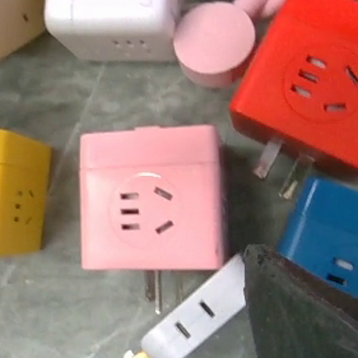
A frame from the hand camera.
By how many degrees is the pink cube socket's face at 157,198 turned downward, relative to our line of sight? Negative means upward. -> -3
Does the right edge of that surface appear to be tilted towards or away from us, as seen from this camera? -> towards
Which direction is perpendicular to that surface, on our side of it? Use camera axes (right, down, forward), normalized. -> (-0.15, -0.09, -0.98)
